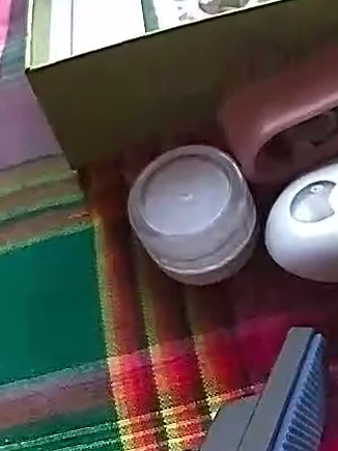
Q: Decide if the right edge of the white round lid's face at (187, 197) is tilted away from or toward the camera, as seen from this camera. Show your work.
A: Normal (right, down, forward): x=-0.30, y=-0.52, z=-0.80
Result: Toward the camera
